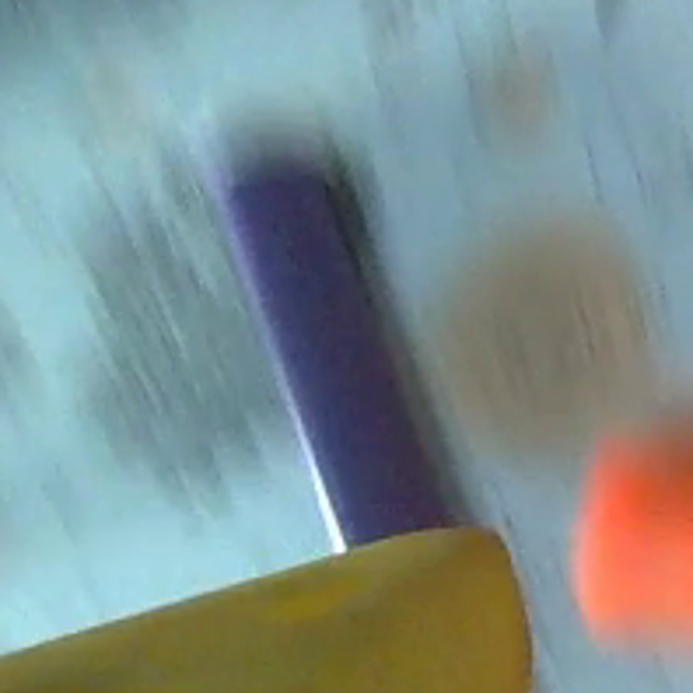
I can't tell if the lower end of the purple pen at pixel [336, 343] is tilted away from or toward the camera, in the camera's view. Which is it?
toward the camera
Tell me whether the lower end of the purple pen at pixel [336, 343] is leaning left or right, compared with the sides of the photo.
right
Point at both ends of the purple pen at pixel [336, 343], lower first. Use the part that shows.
[405, 546] and [268, 141]
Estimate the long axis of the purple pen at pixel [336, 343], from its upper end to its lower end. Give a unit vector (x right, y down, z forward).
(0.31, 0.90, -0.32)
